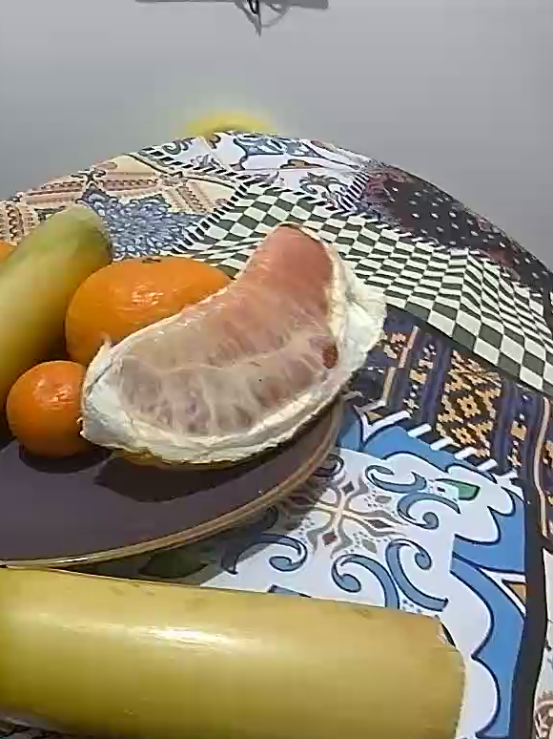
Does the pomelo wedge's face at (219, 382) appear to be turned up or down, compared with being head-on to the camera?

up

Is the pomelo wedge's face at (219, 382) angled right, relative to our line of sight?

yep

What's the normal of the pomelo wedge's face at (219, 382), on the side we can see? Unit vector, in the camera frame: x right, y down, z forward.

[0.41, -0.29, -0.86]

